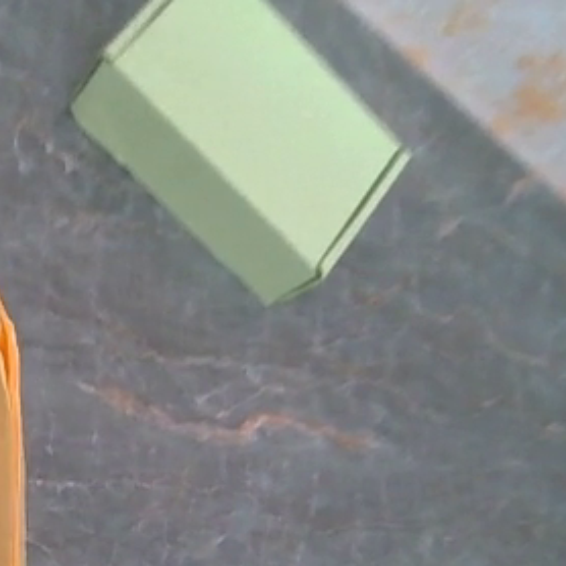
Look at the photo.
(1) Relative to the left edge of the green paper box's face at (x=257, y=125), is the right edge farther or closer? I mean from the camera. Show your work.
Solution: Normal (right, down, forward): x=0.60, y=-0.34, z=-0.72
Result: farther
